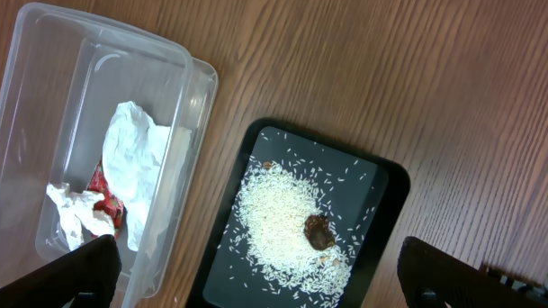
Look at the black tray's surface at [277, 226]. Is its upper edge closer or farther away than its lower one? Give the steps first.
Normal (right, down, forward): (-0.08, 0.10, -0.99)
Result: closer
